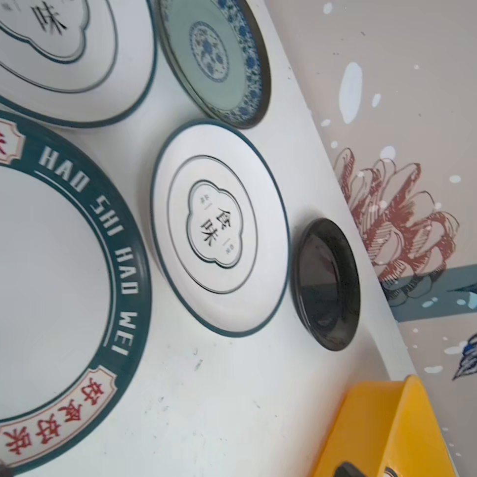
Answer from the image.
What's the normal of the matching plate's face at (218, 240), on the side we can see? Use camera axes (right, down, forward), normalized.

[0.76, -0.21, -0.62]

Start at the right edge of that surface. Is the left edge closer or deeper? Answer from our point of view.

Closer

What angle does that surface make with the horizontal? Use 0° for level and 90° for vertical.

0 deg

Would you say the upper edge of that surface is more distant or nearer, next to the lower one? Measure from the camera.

More distant

